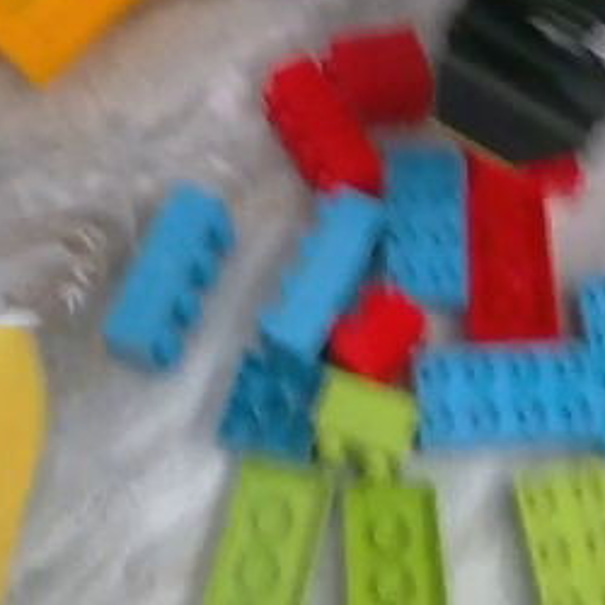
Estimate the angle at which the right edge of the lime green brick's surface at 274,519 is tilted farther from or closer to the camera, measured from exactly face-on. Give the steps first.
Normal (right, down, forward): [-0.03, -0.32, -0.95]
Result: 3° closer
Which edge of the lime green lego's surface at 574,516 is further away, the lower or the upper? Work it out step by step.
Normal (right, down, forward): [-0.06, -0.37, -0.93]
Result: Upper
